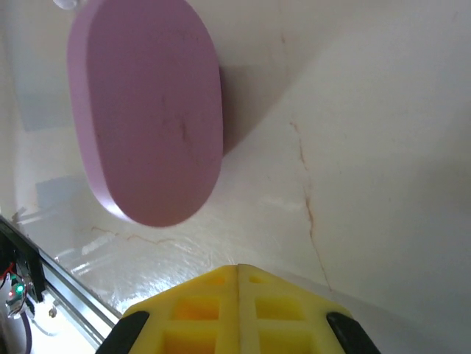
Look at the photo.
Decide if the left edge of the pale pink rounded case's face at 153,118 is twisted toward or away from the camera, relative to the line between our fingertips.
Toward
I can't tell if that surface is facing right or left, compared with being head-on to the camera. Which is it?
Right
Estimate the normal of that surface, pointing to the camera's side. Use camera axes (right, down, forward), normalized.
x=0.80, y=0.19, z=-0.57
